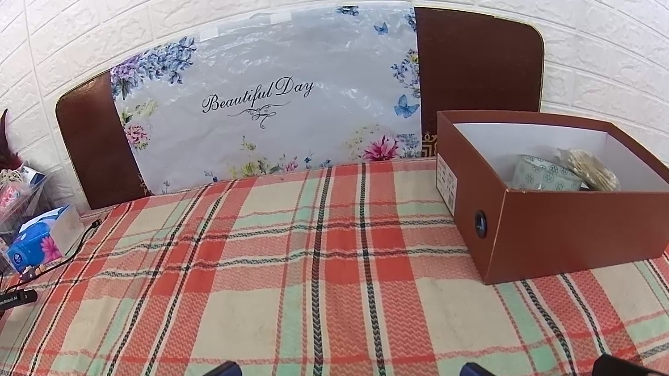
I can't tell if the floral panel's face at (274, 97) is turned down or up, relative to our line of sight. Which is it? Down.
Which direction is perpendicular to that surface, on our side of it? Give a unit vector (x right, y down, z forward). (0.00, 0.43, -0.90)
